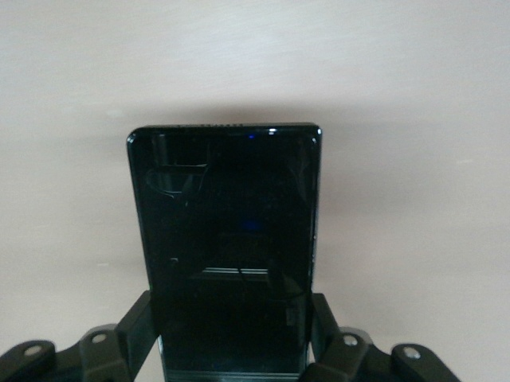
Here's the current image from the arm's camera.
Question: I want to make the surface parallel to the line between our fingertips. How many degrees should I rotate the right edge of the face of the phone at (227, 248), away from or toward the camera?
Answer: turn it away from the camera by 2°

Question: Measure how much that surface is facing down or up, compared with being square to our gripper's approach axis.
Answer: down by 12°

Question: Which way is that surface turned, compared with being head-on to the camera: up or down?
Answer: down

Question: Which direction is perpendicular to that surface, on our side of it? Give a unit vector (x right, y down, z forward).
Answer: [-0.03, 0.32, -0.95]

